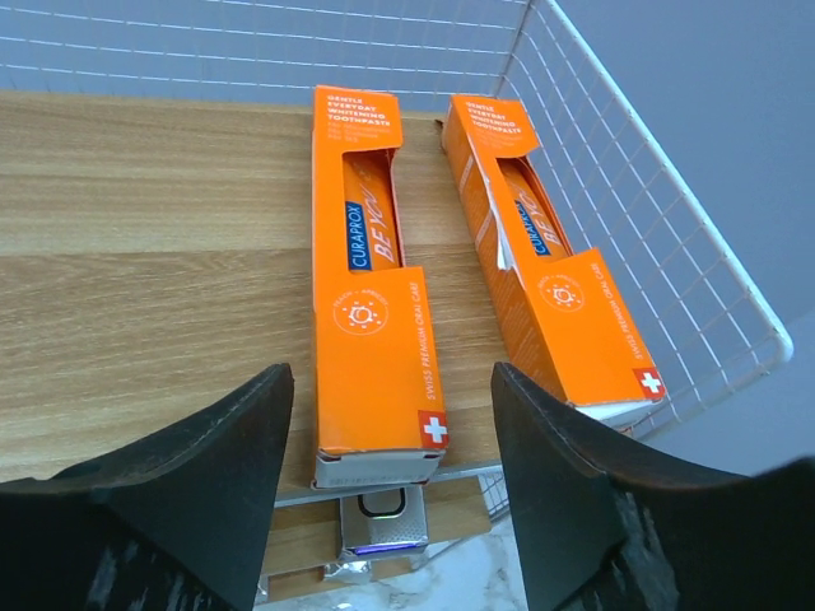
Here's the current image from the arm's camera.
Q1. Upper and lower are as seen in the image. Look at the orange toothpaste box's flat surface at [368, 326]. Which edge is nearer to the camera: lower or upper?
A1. The lower edge.

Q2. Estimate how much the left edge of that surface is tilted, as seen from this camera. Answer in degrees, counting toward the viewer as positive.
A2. 7

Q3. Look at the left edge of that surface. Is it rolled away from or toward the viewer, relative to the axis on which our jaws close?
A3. Toward the viewer.

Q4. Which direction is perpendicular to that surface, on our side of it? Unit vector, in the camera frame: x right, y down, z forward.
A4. [0.17, -0.57, -0.80]

